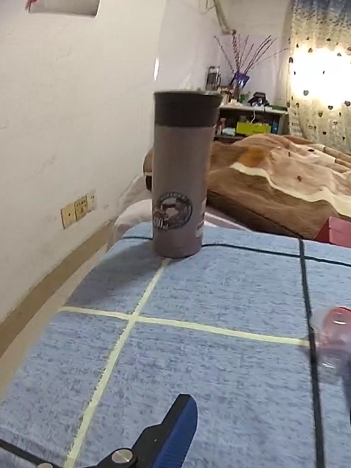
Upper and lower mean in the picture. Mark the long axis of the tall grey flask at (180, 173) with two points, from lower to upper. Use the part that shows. (175, 258) and (191, 91)
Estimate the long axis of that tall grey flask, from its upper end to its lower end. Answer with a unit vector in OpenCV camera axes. (-0.02, 0.90, 0.44)
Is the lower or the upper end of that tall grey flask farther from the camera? The lower end.
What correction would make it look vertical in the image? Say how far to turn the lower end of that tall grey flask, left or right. Turn it 6° right.
